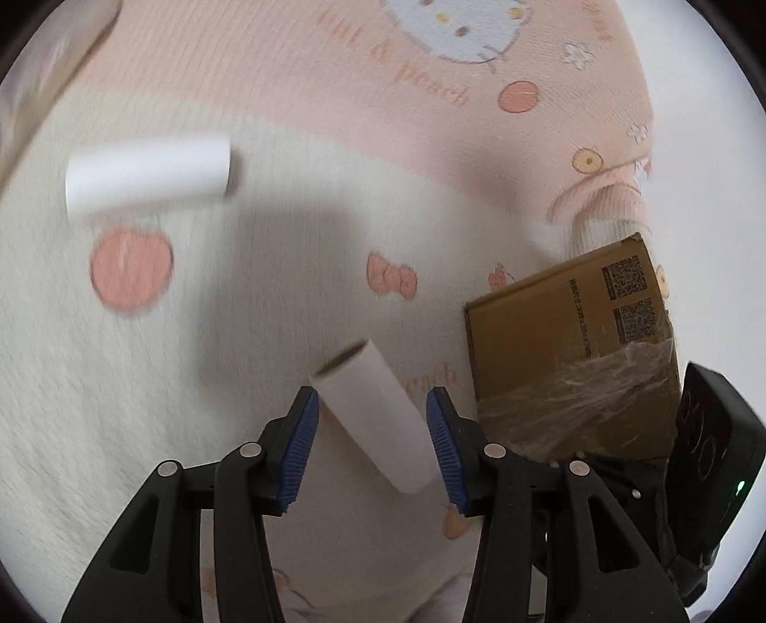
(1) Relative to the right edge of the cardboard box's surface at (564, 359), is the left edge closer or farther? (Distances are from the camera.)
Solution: farther
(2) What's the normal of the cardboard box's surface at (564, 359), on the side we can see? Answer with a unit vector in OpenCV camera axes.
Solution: x=-0.81, y=-0.12, z=-0.57
